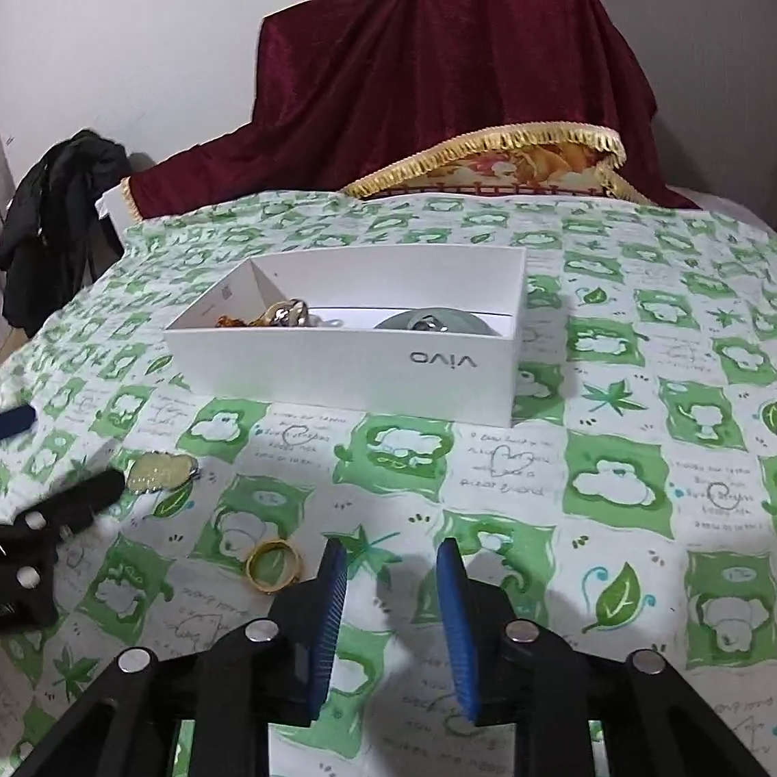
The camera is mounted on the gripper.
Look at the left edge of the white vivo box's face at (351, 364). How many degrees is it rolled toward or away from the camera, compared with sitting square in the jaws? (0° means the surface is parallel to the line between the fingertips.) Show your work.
Normal (right, down, forward): (-0.32, 0.61, -0.72)
Line between the fingertips: (1.00, 0.00, 0.00)
Result: Away by 18°.

